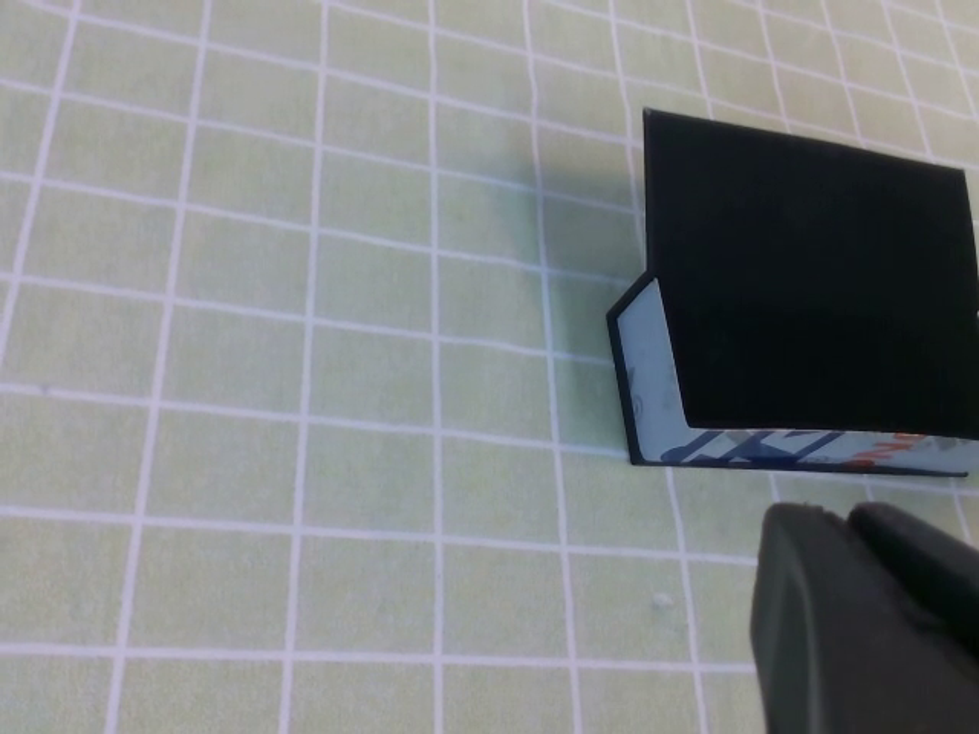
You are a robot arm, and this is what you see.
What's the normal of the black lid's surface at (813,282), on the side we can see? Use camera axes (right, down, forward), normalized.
(0.32, -0.33, -0.88)
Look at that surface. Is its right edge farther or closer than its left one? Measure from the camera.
Farther
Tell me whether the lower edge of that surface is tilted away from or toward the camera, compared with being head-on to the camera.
Toward
